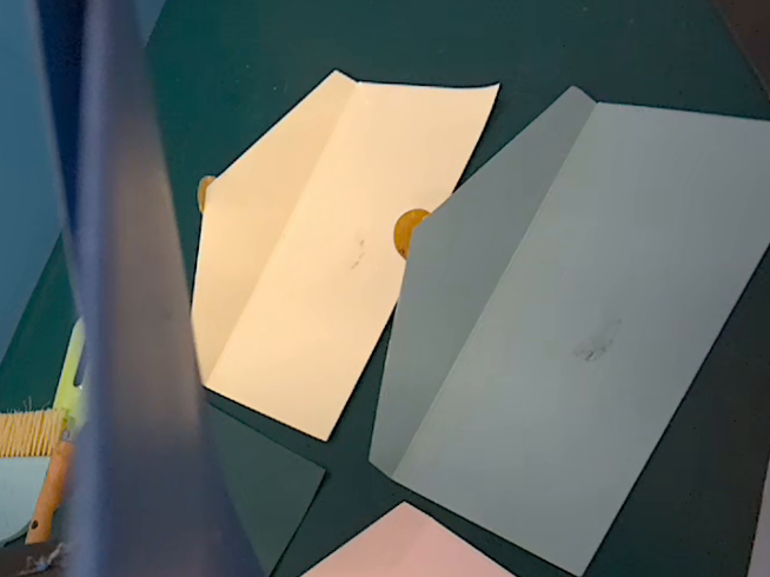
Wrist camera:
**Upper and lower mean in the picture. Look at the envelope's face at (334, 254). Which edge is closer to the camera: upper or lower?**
lower

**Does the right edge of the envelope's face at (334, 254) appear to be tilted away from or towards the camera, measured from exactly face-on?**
towards

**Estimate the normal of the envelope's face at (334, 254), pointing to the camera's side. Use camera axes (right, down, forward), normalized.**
[-0.41, -0.48, -0.78]

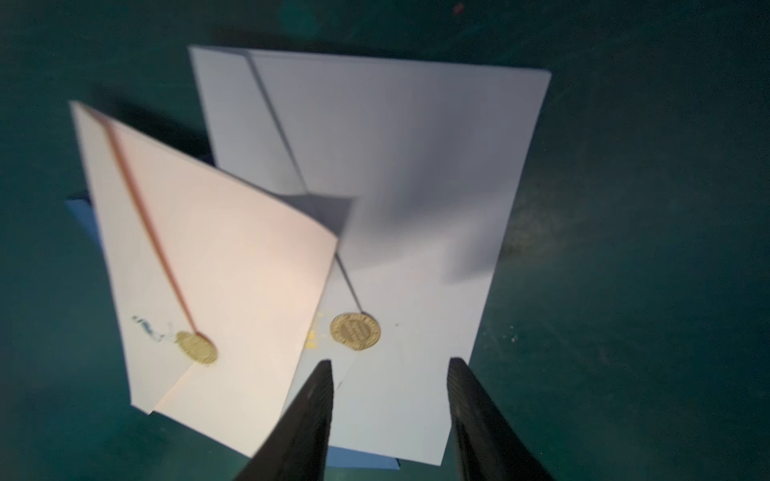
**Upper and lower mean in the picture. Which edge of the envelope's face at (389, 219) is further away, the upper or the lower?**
lower

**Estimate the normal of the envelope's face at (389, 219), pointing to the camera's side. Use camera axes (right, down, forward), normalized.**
[-0.15, 0.50, -0.85]

